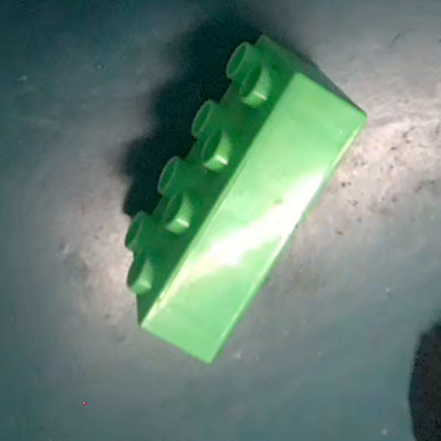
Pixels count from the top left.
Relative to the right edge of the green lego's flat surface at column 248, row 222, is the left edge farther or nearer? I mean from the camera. Nearer
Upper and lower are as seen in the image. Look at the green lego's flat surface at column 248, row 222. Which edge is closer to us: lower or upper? Upper
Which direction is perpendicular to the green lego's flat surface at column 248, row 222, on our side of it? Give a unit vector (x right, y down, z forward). [0.17, 0.51, -0.84]
